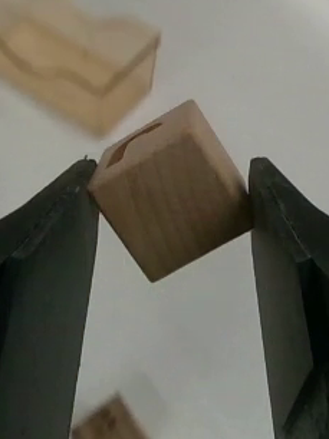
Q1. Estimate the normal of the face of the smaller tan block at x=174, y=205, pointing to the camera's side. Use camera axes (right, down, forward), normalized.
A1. [-0.02, 0.45, -0.89]

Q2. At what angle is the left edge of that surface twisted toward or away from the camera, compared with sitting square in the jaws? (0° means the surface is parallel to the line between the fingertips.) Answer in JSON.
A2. {"direction": "toward", "degrees": 2}

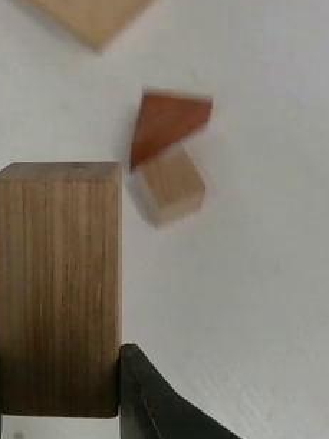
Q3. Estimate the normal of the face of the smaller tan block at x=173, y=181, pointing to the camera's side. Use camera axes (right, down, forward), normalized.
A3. [0.09, -0.35, -0.93]

